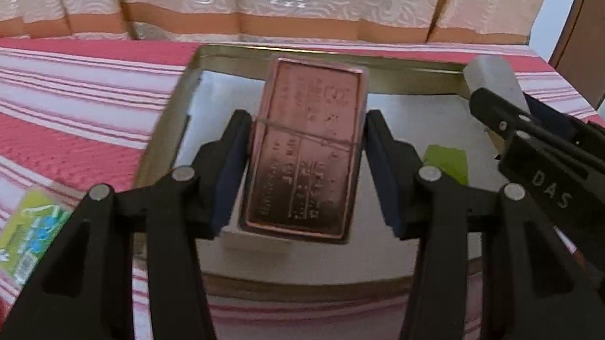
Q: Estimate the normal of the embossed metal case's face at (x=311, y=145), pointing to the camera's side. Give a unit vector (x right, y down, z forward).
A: x=0.05, y=-0.12, z=-0.99
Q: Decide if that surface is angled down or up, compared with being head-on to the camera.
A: Up
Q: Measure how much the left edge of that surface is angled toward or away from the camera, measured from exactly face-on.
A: 5 degrees toward the camera
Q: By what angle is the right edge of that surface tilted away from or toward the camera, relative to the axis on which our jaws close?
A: 3 degrees away from the camera
